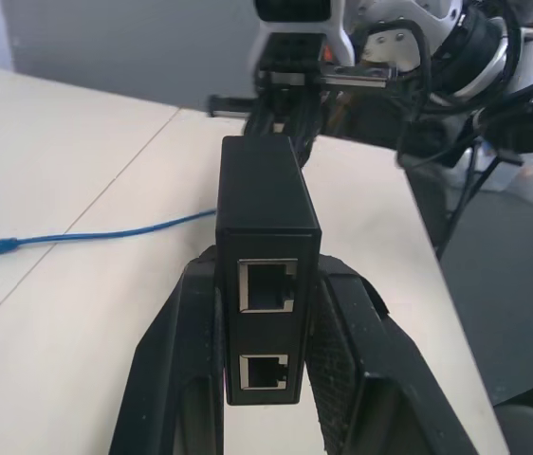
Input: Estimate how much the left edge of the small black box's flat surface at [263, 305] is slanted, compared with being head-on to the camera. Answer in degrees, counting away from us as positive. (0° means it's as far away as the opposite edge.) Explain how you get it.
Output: Normal (right, down, forward): (0.06, 0.45, -0.89)
Result: -3
